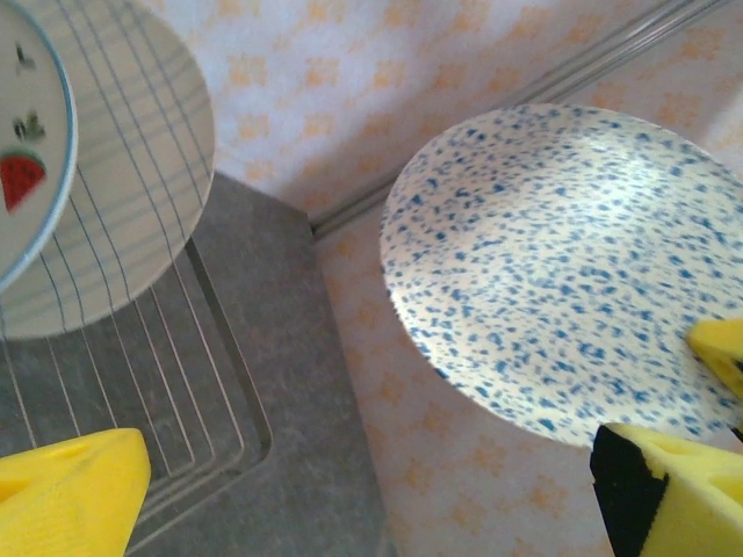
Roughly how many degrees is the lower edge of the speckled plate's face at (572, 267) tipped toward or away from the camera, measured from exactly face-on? 30 degrees toward
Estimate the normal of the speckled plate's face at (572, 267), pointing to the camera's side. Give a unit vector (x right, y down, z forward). x=-0.06, y=-0.46, z=-0.89
